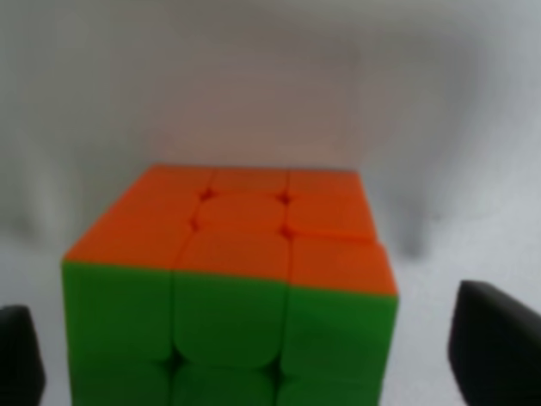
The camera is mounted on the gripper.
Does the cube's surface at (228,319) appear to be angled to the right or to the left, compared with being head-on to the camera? to the left
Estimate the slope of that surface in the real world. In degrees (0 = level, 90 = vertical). 3 degrees
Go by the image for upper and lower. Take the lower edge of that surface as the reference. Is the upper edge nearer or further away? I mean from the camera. nearer
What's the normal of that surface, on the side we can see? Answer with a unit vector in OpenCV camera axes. x=-0.09, y=0.35, z=-0.93
